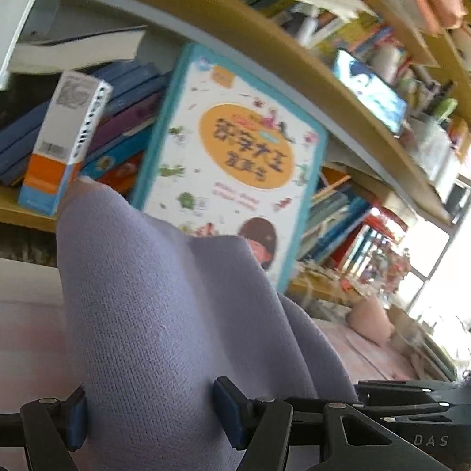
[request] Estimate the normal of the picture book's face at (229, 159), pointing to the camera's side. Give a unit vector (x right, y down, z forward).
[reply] x=0.59, y=0.15, z=-0.80
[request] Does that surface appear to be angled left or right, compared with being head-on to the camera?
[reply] Right
